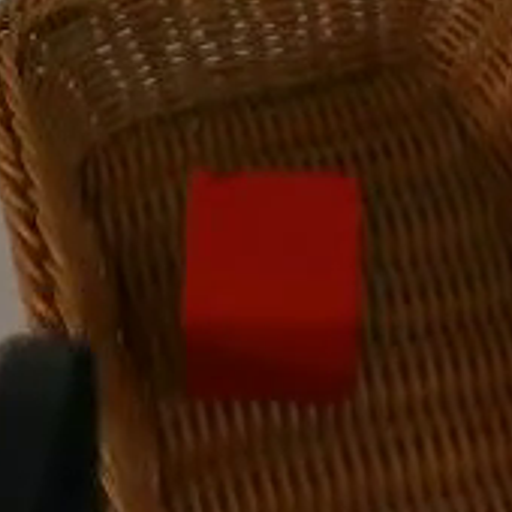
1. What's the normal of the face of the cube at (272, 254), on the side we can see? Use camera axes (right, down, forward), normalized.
(0.03, -0.49, -0.87)
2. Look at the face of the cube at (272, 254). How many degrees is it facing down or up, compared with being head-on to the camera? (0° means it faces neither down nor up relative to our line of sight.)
Up by 30°
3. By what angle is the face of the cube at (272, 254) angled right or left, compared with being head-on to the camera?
Right by 3°
